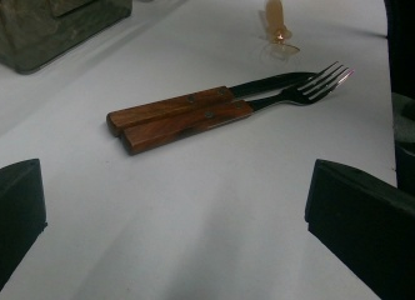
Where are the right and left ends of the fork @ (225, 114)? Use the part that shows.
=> (355, 78) and (122, 142)
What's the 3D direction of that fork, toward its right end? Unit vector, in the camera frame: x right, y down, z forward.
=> x=0.78, y=-0.26, z=0.56
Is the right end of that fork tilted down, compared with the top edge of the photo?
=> No
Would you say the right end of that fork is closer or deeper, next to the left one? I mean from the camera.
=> Deeper
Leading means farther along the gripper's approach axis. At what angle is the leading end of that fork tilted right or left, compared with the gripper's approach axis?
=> Right by 63°
